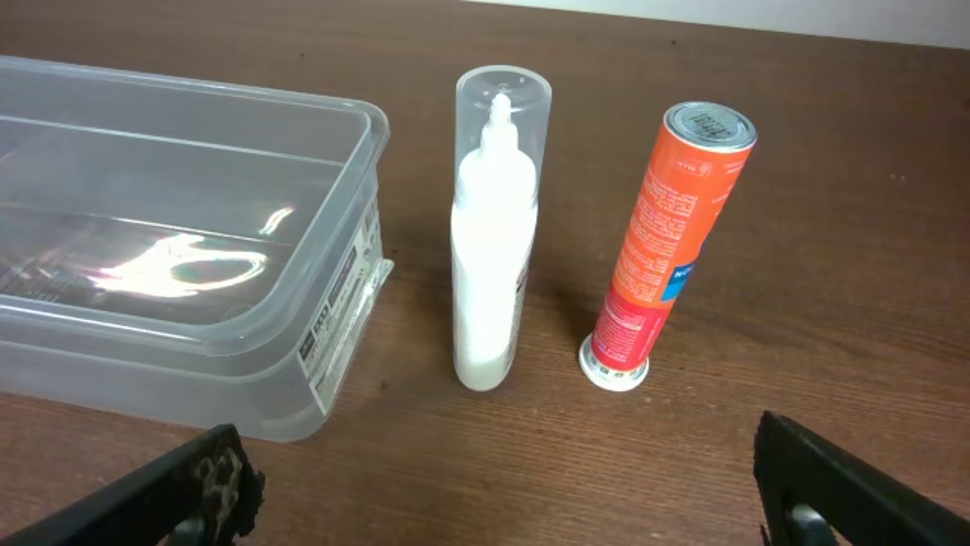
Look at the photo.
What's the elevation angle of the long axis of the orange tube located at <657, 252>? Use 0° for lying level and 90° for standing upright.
89°
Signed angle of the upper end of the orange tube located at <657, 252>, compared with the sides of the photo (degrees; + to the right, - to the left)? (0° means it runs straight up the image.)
22
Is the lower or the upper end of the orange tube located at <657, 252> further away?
lower
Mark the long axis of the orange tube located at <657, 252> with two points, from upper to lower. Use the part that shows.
<717, 104> and <602, 388>
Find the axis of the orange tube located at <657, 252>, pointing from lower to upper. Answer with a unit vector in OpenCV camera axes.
(0.02, -0.66, -0.75)
